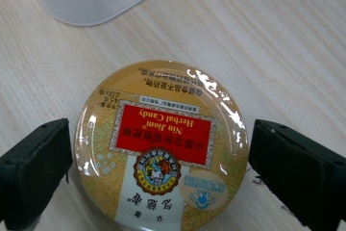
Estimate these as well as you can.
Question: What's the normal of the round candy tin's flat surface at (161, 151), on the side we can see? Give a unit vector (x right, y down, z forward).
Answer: x=0.16, y=-0.20, z=-0.97

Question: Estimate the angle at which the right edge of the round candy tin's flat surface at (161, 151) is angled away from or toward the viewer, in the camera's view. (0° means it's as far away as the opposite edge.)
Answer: Away by 6°.

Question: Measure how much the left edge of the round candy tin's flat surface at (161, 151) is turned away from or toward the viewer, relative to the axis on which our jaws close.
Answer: 0°.

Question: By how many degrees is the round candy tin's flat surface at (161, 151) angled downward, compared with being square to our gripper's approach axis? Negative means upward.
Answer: -29

